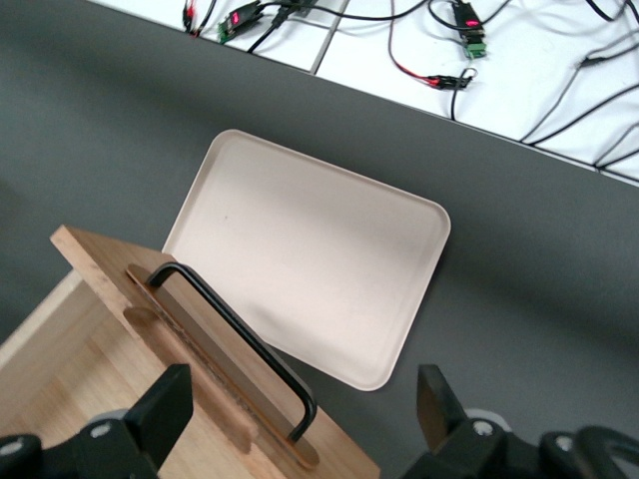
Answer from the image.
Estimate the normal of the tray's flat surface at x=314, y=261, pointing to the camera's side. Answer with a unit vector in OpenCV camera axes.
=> (-0.20, -0.16, -0.97)
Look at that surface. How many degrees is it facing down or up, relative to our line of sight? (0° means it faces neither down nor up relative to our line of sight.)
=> 6 degrees up
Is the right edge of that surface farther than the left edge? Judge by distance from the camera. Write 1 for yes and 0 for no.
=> 0
